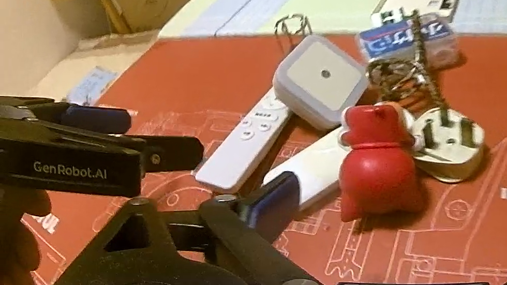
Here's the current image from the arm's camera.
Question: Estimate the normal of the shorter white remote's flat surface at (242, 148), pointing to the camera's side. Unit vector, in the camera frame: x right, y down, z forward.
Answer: (-0.33, -0.74, -0.59)

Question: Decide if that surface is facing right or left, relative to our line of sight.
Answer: left

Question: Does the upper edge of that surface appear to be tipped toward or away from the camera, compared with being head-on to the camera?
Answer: away

